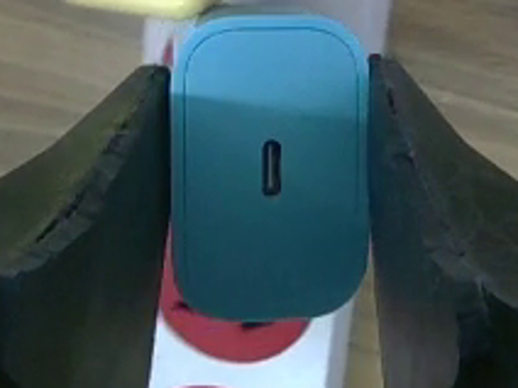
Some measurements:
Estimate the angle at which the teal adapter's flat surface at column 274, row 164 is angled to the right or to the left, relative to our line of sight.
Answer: 0°
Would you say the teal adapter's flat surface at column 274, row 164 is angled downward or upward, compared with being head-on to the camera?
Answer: down
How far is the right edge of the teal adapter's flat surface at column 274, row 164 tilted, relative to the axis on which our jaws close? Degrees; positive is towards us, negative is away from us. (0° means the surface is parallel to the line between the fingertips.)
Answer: -2
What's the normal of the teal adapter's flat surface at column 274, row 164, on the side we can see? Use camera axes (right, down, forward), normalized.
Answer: x=-0.02, y=0.24, z=-0.97
